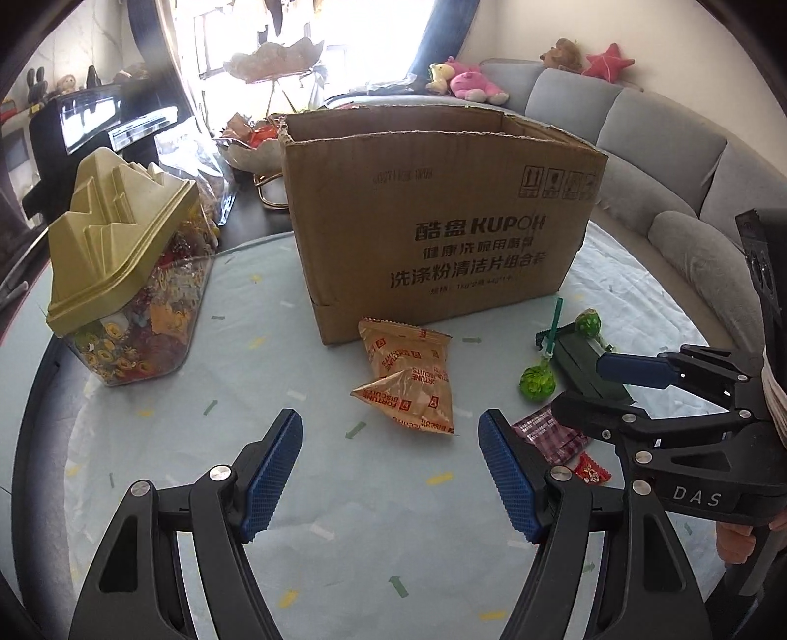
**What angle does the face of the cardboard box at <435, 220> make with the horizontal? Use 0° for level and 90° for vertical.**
89°

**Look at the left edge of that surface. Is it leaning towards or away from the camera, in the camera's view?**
towards the camera

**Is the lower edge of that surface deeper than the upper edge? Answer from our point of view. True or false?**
true

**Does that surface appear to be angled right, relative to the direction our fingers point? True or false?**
true

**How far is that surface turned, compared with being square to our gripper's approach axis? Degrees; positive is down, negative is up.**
35

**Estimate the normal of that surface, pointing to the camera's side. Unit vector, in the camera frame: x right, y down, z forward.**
[0.30, 0.70, -0.64]

